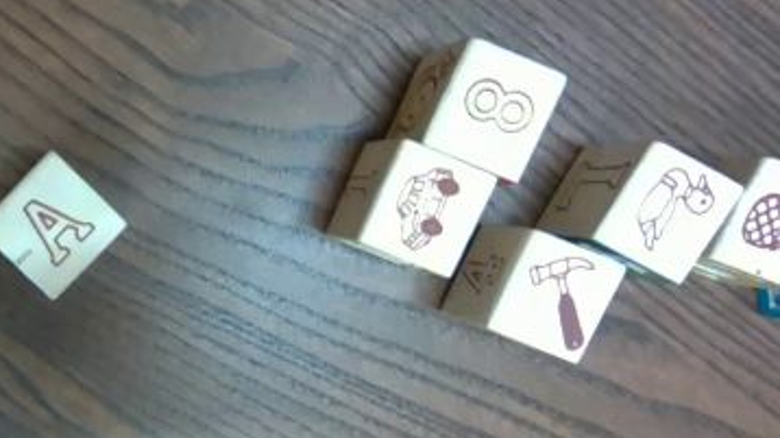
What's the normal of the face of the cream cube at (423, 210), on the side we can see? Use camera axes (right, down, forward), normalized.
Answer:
(0.38, 0.04, -0.92)
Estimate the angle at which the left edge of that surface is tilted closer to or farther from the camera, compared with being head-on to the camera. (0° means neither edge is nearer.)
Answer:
closer by 25°
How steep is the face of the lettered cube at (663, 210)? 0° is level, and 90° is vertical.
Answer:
2°
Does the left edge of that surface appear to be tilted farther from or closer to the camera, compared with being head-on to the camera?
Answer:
closer
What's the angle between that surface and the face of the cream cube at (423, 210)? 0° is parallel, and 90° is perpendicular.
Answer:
1°
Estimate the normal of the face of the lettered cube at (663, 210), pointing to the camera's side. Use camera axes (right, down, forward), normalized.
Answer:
(0.37, 0.03, -0.93)
